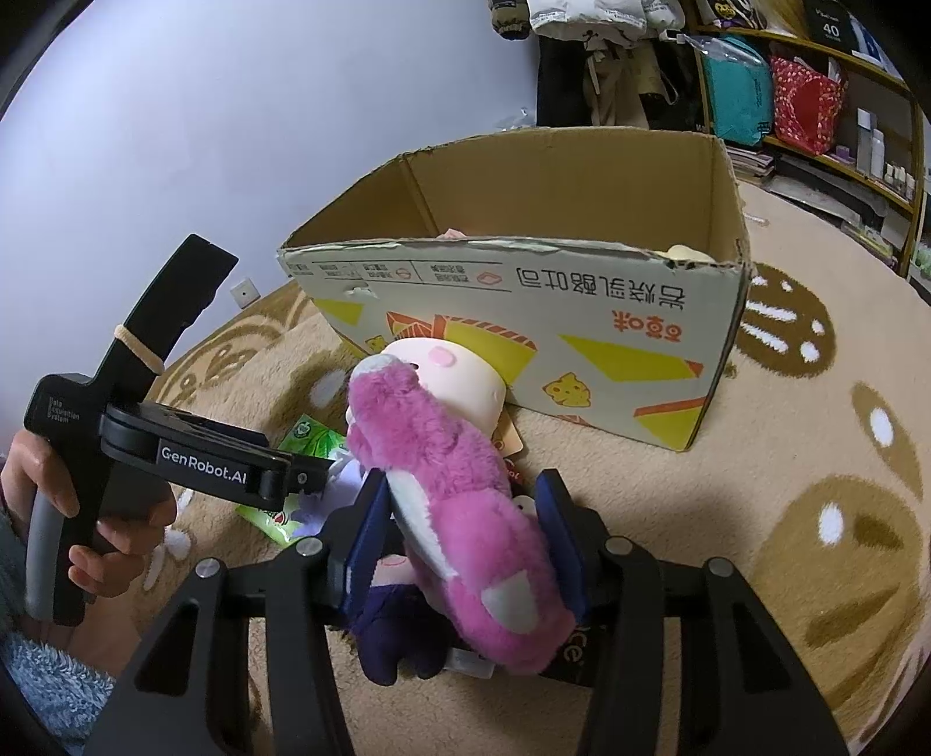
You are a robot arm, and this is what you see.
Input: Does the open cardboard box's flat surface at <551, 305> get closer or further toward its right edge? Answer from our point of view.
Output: closer
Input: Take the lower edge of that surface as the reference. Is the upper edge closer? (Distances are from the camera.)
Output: yep
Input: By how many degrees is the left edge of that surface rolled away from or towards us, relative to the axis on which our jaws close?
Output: away from us by 27°
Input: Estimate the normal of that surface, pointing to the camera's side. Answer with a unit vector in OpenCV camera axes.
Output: x=-0.46, y=0.78, z=-0.42
